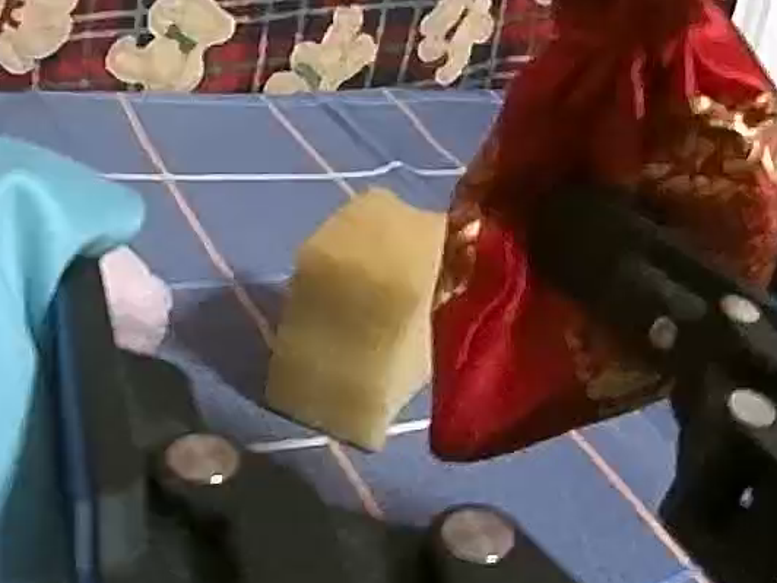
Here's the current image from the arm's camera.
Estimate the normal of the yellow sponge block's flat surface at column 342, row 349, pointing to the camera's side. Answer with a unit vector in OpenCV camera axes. x=-0.28, y=0.41, z=-0.87
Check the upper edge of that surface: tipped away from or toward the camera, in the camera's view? toward
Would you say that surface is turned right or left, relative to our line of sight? left
